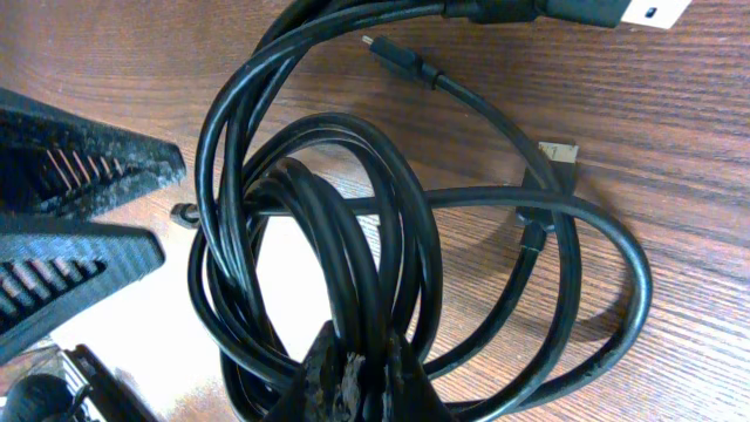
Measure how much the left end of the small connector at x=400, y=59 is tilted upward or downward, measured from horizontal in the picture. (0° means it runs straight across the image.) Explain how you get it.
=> Ends: left x=362, y=38; right x=438, y=81
Result: up by 30 degrees
